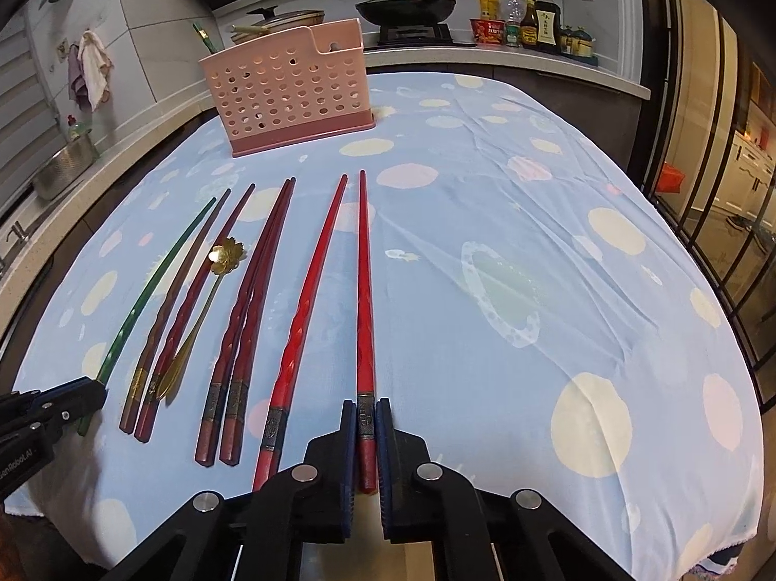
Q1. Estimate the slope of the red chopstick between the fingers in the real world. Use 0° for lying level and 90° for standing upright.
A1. 2°

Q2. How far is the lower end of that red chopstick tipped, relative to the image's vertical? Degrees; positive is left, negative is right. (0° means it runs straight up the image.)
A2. -1

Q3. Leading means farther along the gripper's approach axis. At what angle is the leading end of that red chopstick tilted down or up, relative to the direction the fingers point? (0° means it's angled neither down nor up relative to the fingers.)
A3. Up by 39°

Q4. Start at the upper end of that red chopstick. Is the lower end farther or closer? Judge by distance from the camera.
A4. Closer

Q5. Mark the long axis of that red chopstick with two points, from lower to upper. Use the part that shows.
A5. 368,494 and 362,170

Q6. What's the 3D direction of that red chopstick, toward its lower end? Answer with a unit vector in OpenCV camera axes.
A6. (0.06, 0.72, -0.69)

